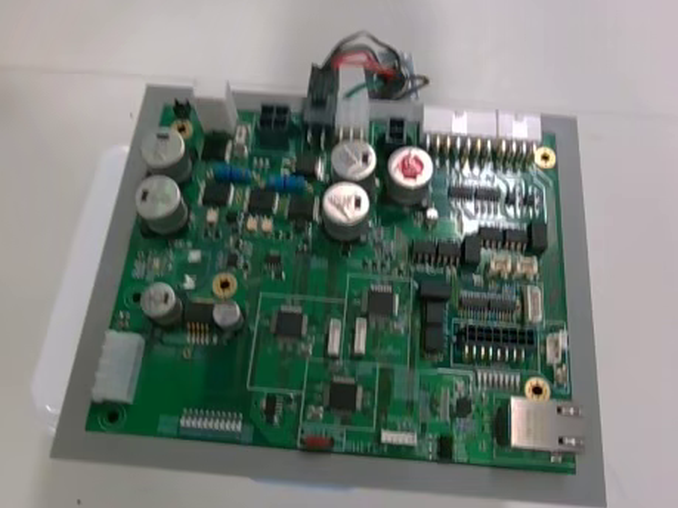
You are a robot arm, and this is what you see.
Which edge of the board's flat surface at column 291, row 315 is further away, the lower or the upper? upper
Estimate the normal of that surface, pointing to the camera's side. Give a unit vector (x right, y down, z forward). [-0.01, -0.39, -0.92]
